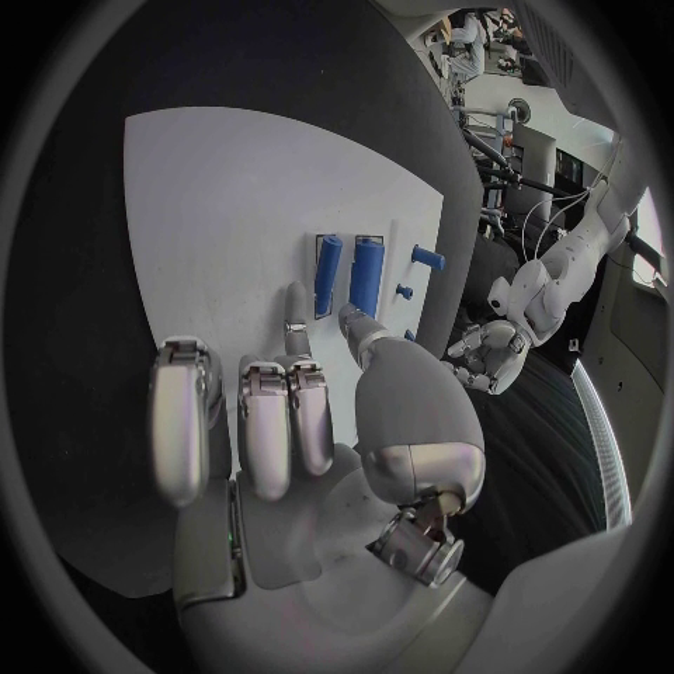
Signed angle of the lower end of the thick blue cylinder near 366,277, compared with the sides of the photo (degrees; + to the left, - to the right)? 7
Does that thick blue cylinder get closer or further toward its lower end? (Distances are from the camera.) Further
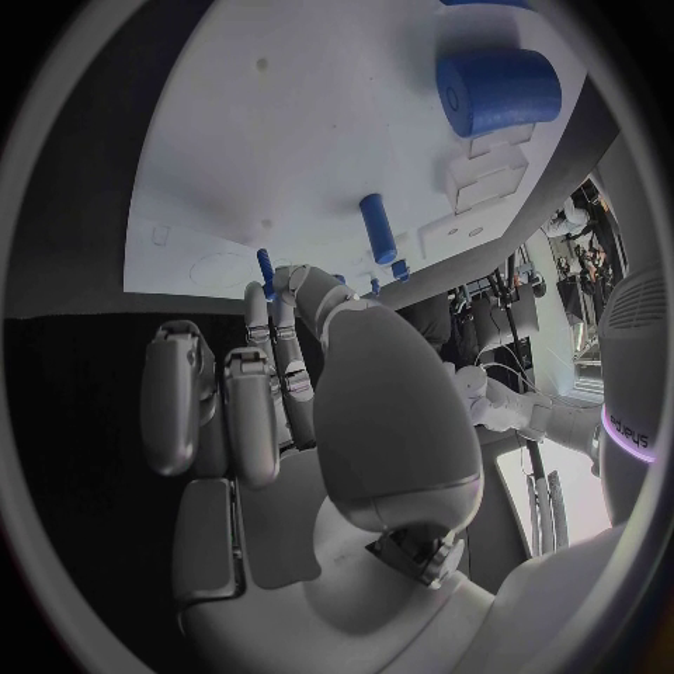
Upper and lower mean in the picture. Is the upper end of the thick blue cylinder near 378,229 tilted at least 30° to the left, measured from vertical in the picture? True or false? False
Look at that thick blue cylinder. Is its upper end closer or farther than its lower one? Farther
